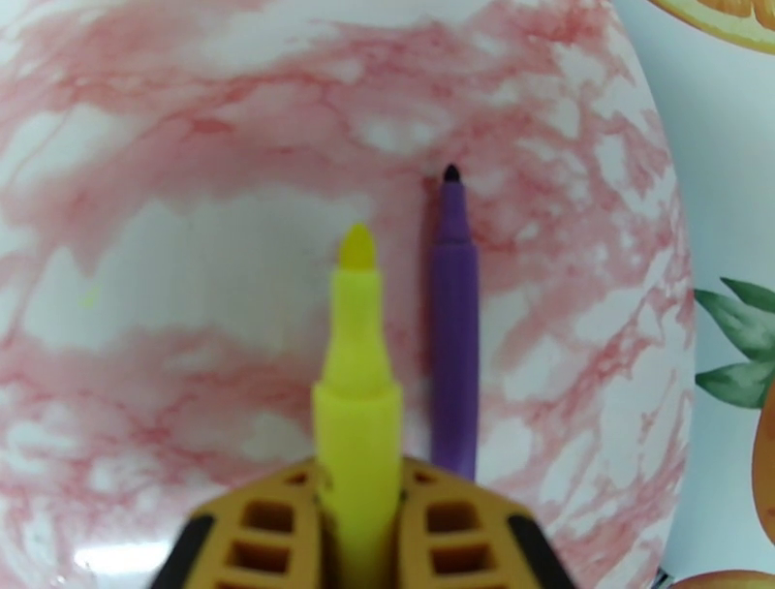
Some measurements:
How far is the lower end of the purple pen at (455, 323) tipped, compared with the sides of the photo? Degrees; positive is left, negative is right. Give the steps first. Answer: Ends: lower (450, 480); upper (450, 165)
Result: 0
